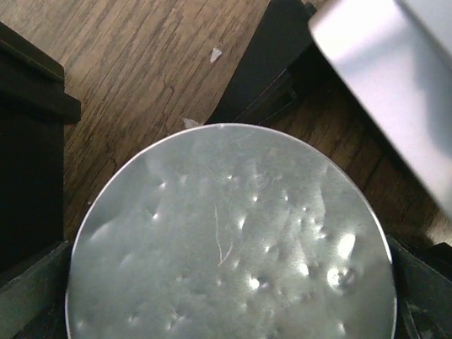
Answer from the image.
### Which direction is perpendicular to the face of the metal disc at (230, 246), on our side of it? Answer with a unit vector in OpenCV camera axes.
[-0.01, -0.14, -0.99]

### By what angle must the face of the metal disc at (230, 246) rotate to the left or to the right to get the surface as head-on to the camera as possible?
0°

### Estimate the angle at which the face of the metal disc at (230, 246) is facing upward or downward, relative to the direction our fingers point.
up by 38°

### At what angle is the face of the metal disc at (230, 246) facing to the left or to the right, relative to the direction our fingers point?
0°

